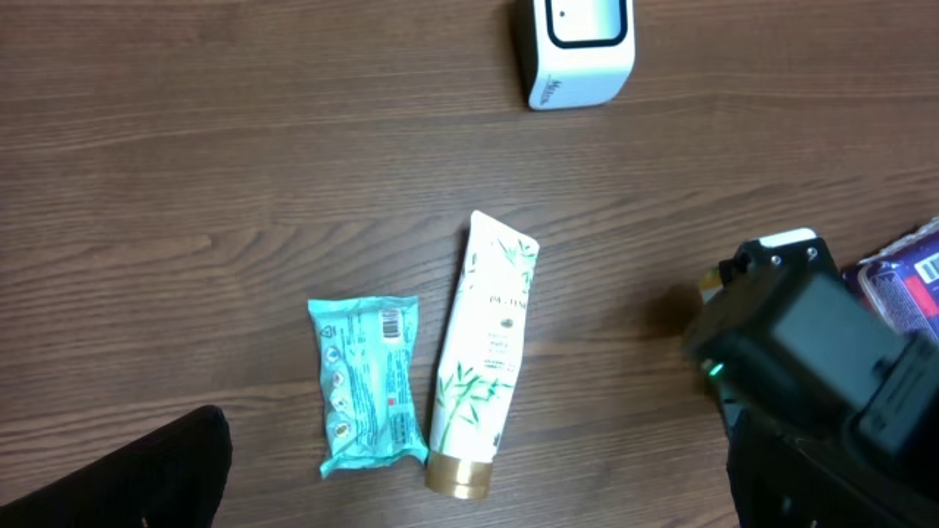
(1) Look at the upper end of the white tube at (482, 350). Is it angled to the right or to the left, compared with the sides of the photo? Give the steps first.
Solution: Ends: upper (508, 217); lower (453, 496)
Result: to the right
